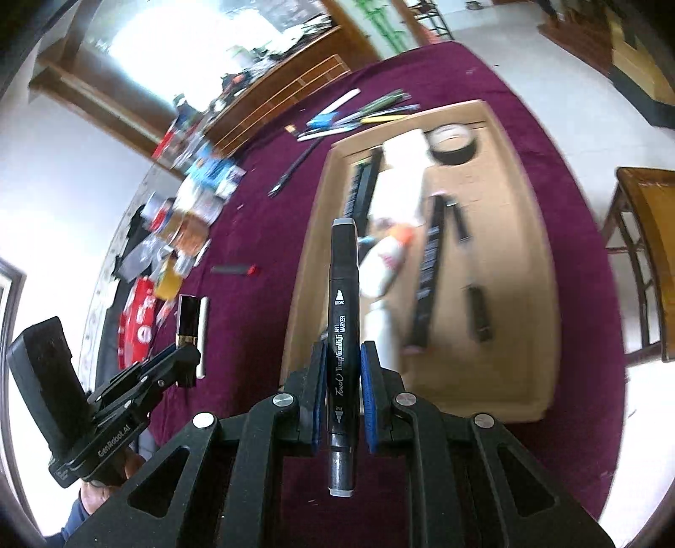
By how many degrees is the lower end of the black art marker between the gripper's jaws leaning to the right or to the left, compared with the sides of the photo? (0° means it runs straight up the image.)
0 deg
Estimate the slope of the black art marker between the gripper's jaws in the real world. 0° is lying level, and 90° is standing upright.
7 deg
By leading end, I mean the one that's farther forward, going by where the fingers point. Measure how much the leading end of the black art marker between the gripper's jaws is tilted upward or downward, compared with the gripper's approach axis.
58 deg upward
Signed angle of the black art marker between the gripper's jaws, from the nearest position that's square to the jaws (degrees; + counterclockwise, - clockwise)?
0
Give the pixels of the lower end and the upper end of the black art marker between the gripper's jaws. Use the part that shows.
(343, 496) and (343, 218)
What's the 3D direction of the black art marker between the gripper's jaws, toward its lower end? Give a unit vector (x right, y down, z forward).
[-0.01, 0.94, -0.34]
